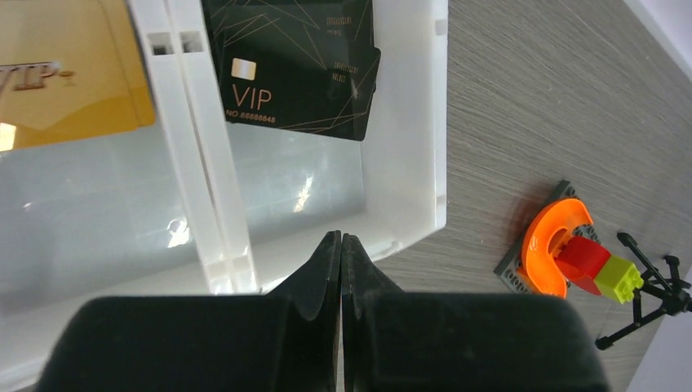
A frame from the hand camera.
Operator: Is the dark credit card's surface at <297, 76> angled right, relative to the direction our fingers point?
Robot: Yes.
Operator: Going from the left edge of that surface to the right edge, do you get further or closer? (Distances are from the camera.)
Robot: Further.
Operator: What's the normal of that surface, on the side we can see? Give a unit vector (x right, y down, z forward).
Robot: x=0.46, y=0.28, z=-0.84
